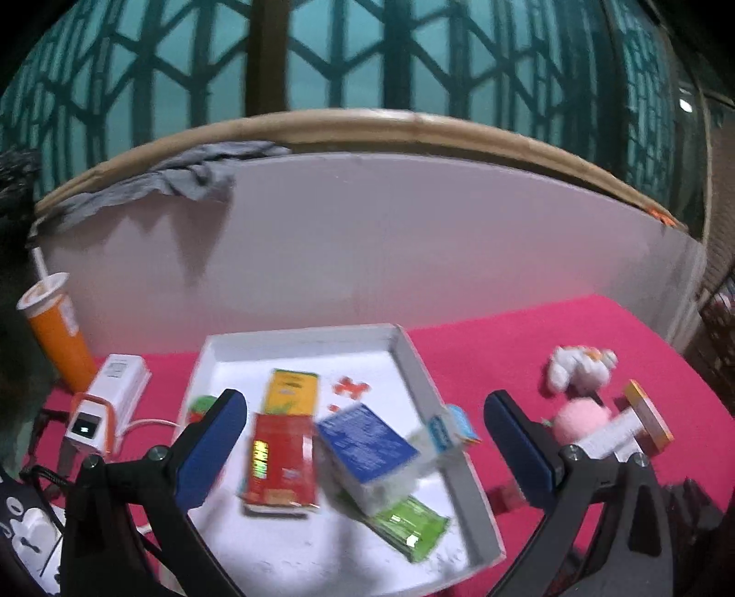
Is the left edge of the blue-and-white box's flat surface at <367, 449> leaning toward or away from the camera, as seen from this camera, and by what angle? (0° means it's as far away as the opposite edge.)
5 deg away
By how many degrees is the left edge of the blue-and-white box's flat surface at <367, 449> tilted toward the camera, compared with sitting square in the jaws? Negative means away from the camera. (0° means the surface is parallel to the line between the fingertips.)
-5
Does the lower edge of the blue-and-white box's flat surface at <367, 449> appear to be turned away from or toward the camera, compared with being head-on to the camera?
Toward
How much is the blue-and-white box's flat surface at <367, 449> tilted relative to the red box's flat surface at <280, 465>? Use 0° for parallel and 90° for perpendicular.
17 deg
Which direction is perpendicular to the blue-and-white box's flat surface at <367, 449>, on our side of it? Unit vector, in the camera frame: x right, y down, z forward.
x=-0.07, y=-0.94, z=-0.35
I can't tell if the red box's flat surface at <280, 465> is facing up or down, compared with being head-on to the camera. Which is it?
Up
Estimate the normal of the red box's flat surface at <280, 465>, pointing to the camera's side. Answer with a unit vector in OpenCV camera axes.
x=0.15, y=-0.84, z=-0.53
